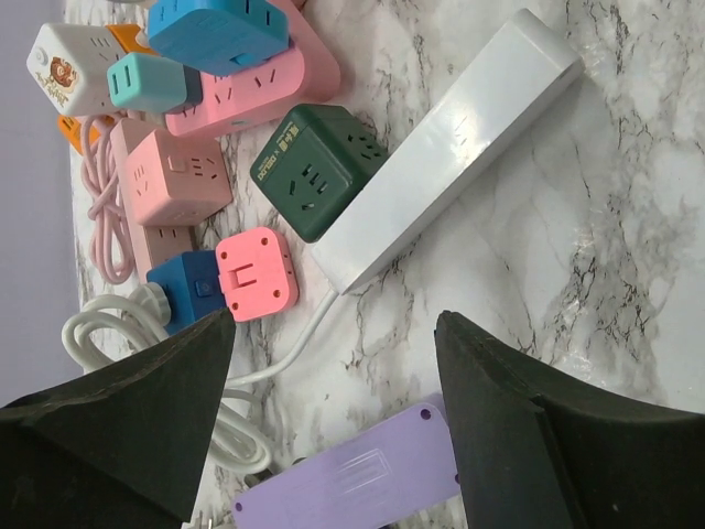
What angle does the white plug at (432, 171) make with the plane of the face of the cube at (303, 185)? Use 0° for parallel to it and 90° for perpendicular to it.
1 degree
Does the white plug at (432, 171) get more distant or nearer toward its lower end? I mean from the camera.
More distant
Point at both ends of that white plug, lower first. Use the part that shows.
(328, 283) and (558, 35)
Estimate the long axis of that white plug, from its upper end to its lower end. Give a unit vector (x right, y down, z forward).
(-0.59, 0.63, 0.51)
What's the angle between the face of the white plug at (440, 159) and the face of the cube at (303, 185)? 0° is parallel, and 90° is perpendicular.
3 degrees
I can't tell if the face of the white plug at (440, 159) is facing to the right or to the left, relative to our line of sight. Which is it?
Left
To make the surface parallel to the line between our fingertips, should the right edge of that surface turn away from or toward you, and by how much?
Turn it 29 degrees away from me
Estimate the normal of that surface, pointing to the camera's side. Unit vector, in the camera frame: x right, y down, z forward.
(-0.49, 0.23, -0.84)
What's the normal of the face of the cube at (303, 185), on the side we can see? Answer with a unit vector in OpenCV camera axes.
(-0.45, 0.25, -0.85)
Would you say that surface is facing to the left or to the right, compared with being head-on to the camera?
Left
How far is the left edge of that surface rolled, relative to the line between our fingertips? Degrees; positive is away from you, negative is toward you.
26
